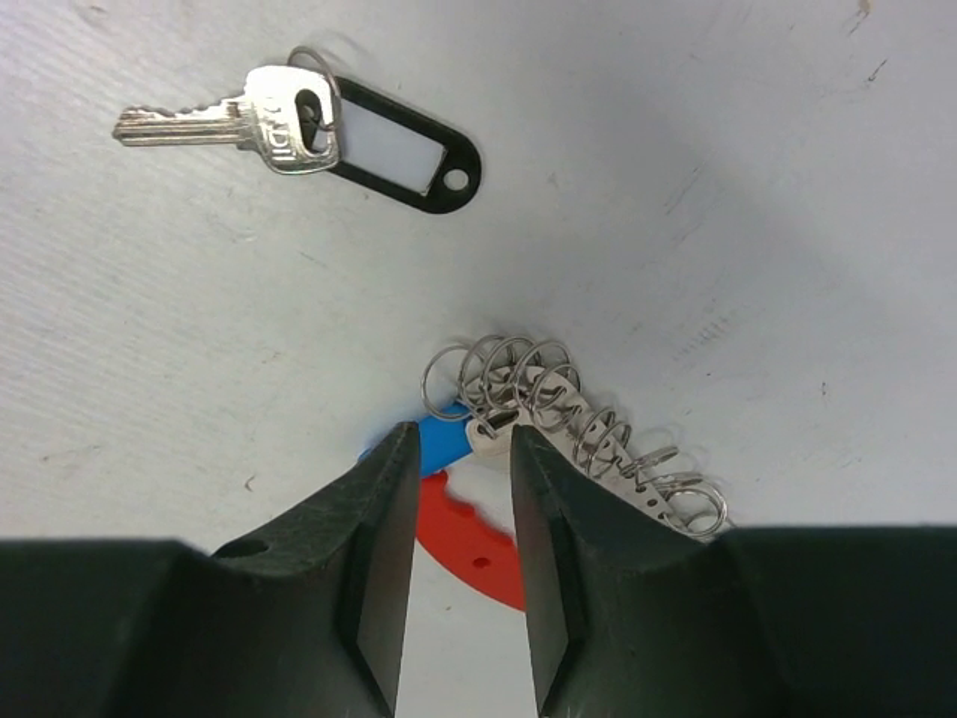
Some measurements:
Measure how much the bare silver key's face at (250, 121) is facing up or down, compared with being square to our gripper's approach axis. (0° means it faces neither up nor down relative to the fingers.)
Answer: up by 9°
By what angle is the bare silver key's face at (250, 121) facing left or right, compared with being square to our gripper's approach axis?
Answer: right by 2°
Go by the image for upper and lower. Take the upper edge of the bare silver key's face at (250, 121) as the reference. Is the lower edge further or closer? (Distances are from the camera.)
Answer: further
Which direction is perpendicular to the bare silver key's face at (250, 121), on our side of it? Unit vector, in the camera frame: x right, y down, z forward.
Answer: x=0.03, y=0.66, z=-0.75
